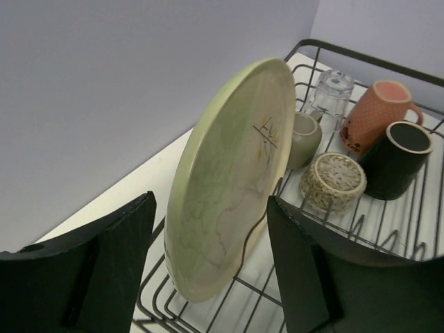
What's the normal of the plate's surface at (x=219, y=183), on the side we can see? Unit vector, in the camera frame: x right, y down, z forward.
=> x=0.86, y=0.27, z=-0.44
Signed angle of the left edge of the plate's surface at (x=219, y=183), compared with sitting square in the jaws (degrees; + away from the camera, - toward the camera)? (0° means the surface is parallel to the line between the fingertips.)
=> -60
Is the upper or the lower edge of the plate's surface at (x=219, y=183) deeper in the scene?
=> the lower edge
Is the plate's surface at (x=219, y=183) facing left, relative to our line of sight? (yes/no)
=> no
